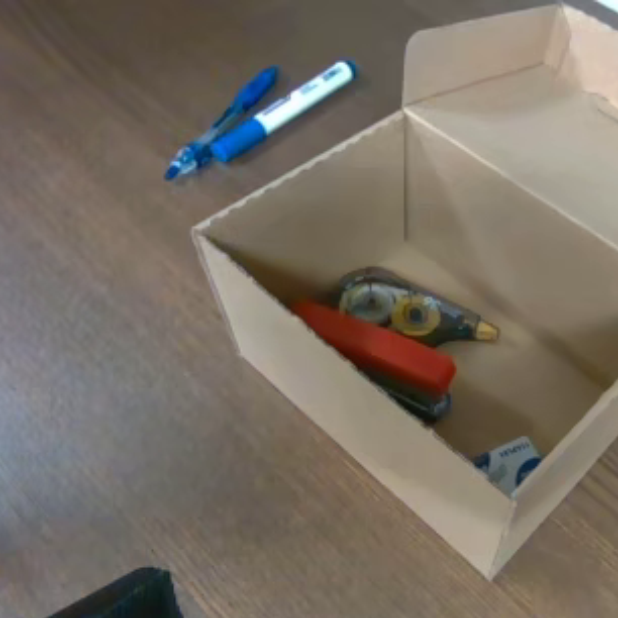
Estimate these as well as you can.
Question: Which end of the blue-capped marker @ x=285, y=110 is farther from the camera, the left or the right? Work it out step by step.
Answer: Ends: right x=354, y=65; left x=214, y=156
Axis, left to right (right, down, forward): (0.69, -0.63, 0.37)
Result: right

